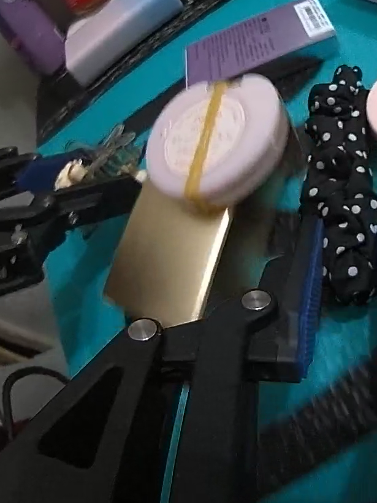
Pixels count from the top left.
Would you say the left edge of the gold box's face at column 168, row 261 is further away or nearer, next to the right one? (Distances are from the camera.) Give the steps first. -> Normal (right, down, forward): (-0.53, -0.34, -0.78)
Result: further away
